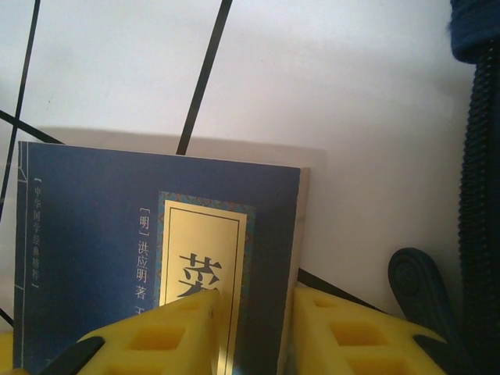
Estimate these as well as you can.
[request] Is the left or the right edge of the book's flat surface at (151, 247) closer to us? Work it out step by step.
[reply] Normal (right, down, forward): x=-0.42, y=0.05, z=-0.90
Result: right
